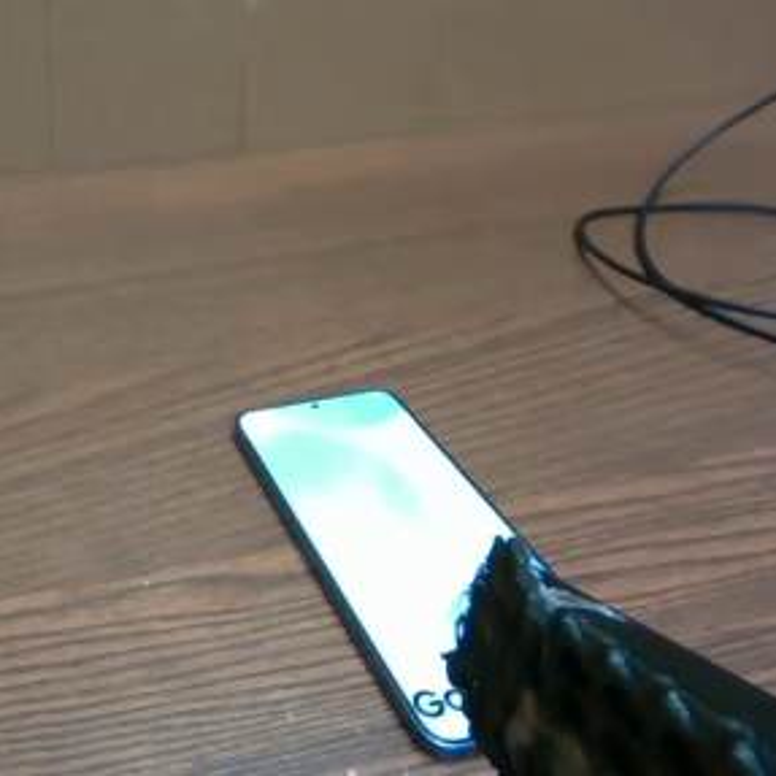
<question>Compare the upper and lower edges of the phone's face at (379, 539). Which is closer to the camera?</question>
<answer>Lower</answer>
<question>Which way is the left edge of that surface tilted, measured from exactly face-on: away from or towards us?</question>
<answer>Towards</answer>
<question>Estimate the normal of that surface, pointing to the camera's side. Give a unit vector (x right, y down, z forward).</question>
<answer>[0.16, -0.79, -0.59]</answer>
